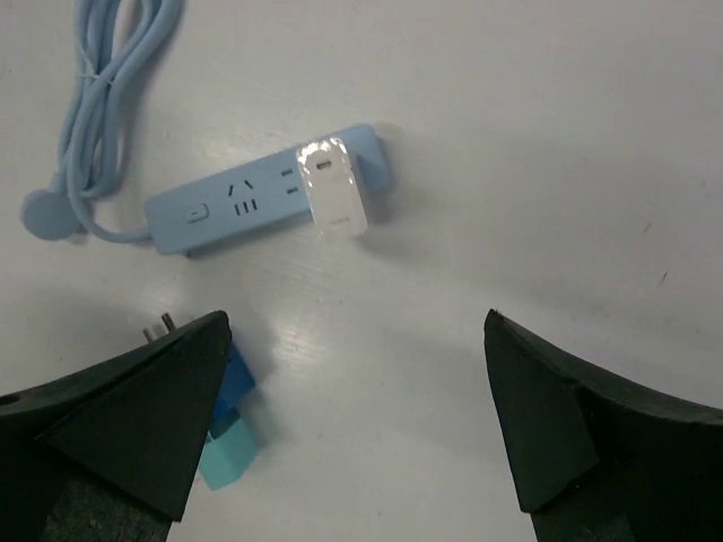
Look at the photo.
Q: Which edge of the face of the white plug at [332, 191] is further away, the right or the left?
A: Left
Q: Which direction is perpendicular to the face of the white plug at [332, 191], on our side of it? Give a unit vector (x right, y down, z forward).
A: x=-0.14, y=0.11, z=-0.98
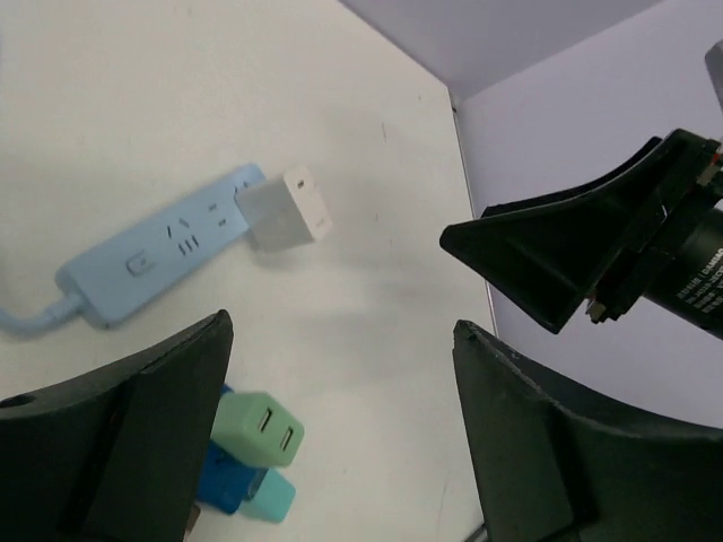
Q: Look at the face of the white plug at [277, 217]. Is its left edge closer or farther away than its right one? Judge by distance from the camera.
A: Farther away
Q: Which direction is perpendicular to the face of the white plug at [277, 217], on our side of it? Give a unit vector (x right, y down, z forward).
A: x=-0.46, y=0.51, z=-0.73
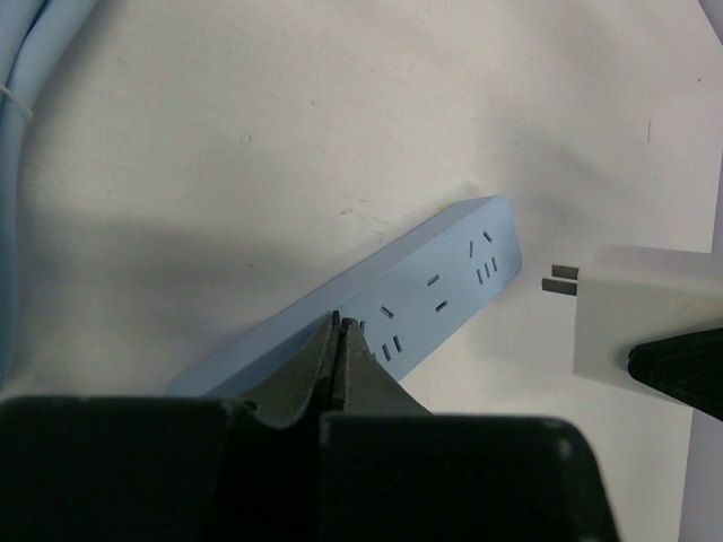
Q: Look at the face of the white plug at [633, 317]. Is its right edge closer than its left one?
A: Yes
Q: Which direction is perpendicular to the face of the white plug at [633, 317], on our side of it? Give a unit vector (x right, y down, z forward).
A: x=-0.59, y=0.44, z=-0.68
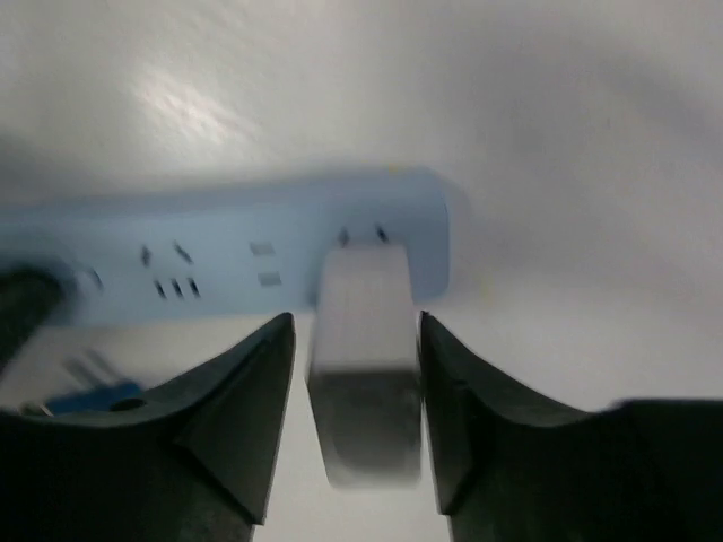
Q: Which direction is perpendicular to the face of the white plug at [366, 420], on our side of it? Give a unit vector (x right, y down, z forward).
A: x=0.07, y=0.54, z=-0.84
